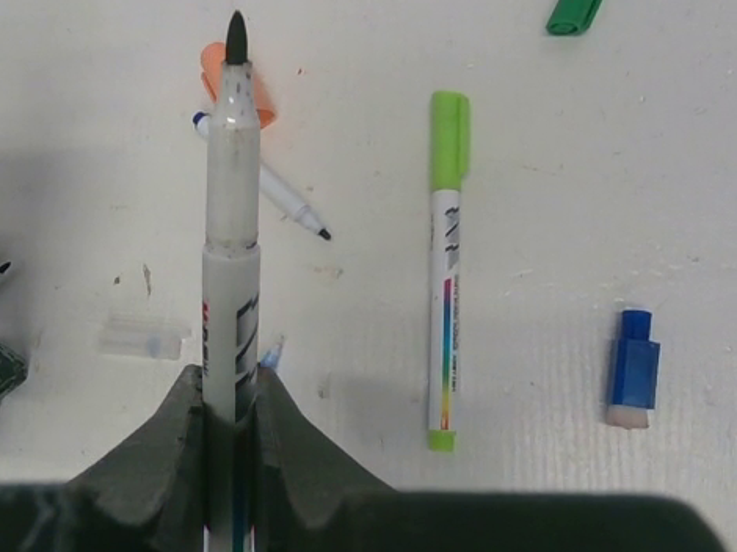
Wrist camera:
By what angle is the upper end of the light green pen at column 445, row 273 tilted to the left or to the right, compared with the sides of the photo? 2 deg right
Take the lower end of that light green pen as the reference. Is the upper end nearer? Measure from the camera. no
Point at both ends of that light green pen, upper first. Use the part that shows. column 450, row 90 and column 440, row 450
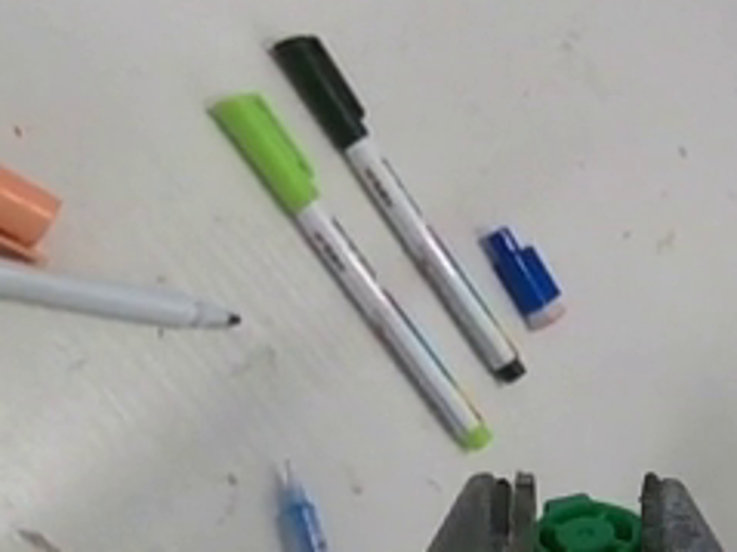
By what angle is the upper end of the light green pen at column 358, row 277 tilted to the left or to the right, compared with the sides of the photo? 36 deg left
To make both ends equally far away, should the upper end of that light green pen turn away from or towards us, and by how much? turn it 3 deg away from us
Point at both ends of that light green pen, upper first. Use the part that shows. column 228, row 97 and column 481, row 448
